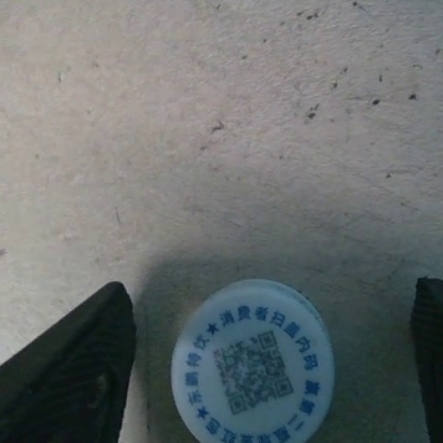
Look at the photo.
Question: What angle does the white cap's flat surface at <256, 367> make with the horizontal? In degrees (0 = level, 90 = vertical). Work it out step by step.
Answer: Normal (right, down, forward): [-0.12, -0.05, -0.99]
Up: [-0.14, -0.06, -0.99]
Result: 1°

